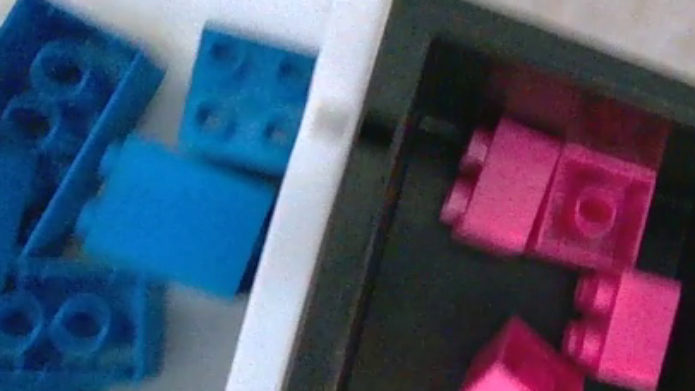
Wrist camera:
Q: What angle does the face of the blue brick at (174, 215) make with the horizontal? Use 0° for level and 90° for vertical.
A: 1 degree
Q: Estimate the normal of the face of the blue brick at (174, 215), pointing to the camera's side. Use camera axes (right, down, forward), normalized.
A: [-0.05, -0.12, -0.99]
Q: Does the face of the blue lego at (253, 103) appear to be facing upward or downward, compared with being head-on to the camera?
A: up
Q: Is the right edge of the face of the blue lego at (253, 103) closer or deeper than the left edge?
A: closer
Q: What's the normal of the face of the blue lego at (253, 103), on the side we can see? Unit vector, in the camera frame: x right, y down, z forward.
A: [-0.16, -0.11, -0.98]
